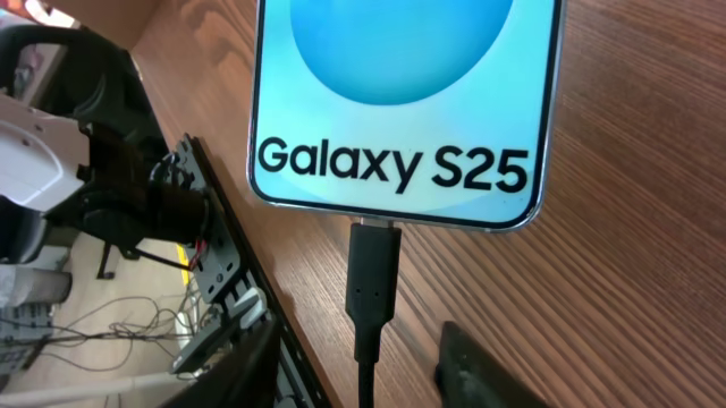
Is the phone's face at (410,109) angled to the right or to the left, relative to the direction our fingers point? Left.
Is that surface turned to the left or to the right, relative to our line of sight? Left.
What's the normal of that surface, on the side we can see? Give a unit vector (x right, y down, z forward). x=-0.28, y=0.03, z=-0.96
